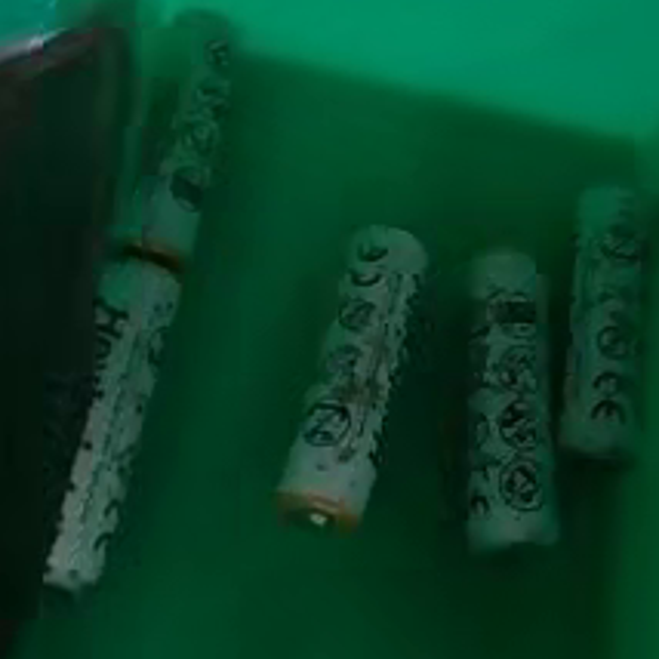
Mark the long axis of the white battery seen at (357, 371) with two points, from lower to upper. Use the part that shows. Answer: (315, 524) and (395, 229)
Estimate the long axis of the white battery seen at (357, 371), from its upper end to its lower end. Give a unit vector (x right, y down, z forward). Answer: (-0.26, 0.86, -0.45)
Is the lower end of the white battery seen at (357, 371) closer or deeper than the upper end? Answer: Closer
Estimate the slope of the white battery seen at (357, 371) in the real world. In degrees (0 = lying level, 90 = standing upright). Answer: 6 degrees
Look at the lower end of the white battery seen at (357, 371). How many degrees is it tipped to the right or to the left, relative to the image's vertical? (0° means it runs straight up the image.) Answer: 15 degrees to the left
